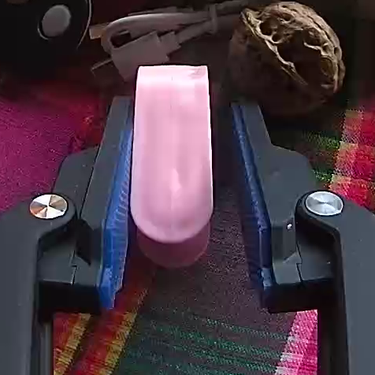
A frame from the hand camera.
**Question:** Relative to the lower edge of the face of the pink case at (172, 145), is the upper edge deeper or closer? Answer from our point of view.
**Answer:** deeper

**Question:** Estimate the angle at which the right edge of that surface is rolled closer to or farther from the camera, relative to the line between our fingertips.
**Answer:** closer to the camera by 6°

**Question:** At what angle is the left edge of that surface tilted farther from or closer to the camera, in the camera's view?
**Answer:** farther from the camera by 7°

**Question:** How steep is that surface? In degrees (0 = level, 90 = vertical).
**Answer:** 3°

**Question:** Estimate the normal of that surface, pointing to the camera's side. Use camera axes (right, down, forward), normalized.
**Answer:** (-0.09, -0.32, -0.94)

